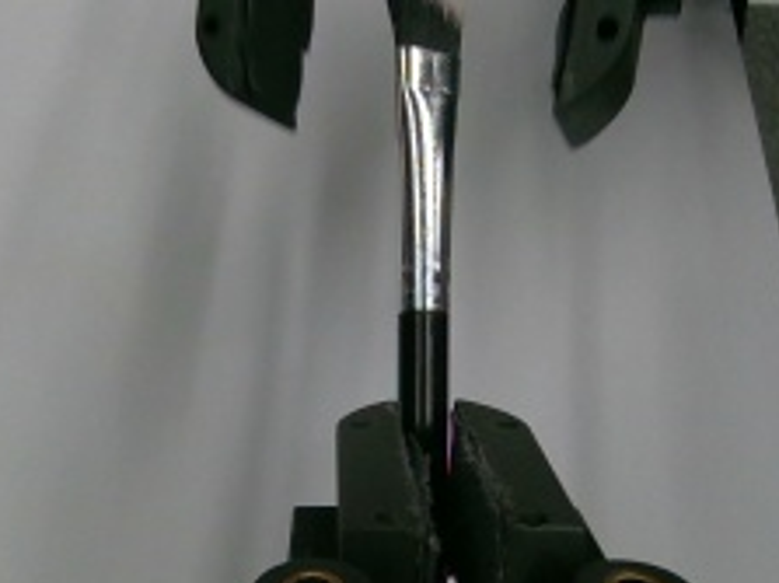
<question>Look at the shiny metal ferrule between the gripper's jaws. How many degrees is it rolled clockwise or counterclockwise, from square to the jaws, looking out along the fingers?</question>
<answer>Clockwise by 1 degree</answer>
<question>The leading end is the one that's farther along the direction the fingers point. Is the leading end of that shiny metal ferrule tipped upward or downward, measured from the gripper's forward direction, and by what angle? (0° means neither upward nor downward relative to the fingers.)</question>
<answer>Upward by 70 degrees</answer>
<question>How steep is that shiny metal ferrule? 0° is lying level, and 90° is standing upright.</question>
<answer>23 degrees</answer>
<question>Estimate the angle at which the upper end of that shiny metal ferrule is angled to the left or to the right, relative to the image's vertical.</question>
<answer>To the right by 1 degree</answer>
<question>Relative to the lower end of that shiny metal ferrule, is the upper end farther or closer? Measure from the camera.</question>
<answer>Farther</answer>
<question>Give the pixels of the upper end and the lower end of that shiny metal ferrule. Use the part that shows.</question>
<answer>(x=428, y=46) and (x=425, y=309)</answer>
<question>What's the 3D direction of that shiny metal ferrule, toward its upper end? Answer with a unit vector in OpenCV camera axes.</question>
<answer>x=0.01, y=-0.98, z=0.19</answer>
